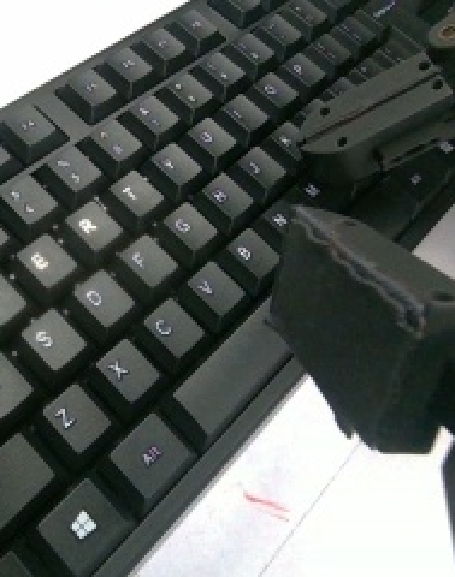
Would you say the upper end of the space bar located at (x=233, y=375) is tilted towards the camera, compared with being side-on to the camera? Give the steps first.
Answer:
Ends: upper (x=284, y=313); lower (x=182, y=435)
Axis, lower to upper (right, down, forward): (0.54, -0.61, 0.58)
Result: no
